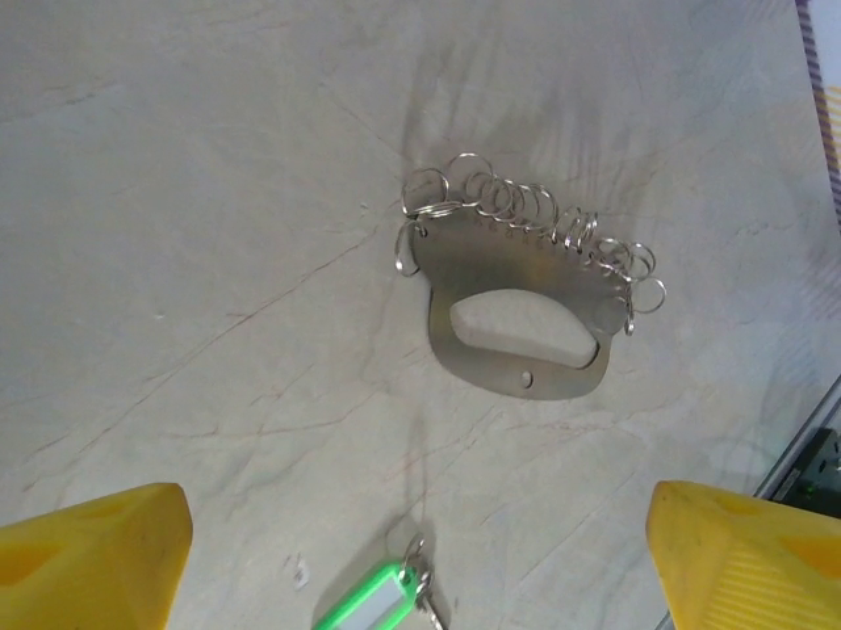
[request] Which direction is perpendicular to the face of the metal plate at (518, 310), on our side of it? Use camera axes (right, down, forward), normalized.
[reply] (0.58, -0.04, -0.82)
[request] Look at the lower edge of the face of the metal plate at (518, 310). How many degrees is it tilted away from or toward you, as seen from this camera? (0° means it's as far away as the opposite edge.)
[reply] Toward me by 4°.
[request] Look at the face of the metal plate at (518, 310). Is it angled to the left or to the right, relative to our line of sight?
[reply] To the right.
